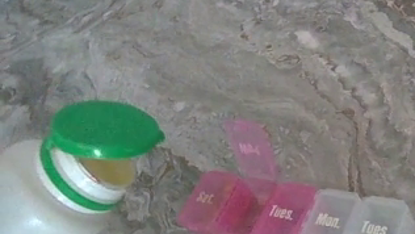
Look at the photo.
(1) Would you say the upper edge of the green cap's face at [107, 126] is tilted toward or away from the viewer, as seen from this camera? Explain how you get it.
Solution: Normal (right, down, forward): [0.13, -0.85, -0.50]
Result: away
